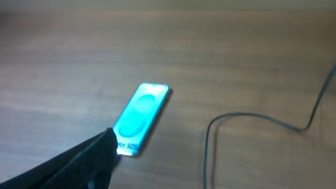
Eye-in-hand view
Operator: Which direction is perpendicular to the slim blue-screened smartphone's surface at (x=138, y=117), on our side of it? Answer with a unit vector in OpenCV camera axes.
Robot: x=-0.29, y=-0.63, z=-0.72
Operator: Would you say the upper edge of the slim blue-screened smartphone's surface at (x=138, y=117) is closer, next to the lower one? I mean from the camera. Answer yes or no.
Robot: no
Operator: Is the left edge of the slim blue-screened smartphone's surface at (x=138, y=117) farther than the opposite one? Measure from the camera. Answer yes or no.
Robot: yes
